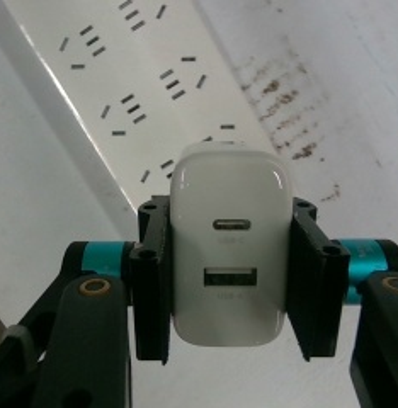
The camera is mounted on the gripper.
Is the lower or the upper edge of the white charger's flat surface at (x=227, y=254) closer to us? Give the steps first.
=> Normal (right, down, forward): x=0.02, y=0.18, z=-0.98
Result: upper
